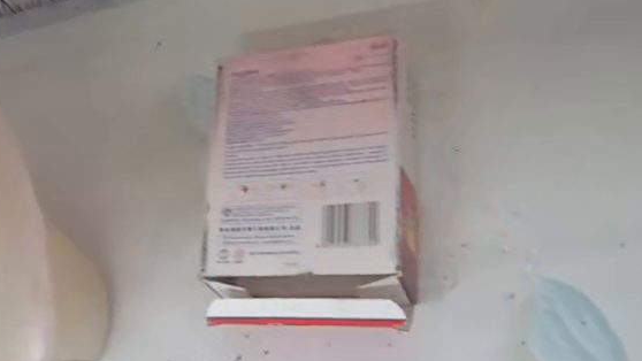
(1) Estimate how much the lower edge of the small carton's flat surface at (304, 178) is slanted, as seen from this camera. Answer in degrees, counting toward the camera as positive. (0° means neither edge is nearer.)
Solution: 25
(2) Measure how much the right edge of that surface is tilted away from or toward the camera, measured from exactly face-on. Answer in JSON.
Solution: {"direction": "toward", "degrees": 11}
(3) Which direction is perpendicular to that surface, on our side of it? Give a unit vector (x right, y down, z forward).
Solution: x=-0.15, y=-0.41, z=-0.90
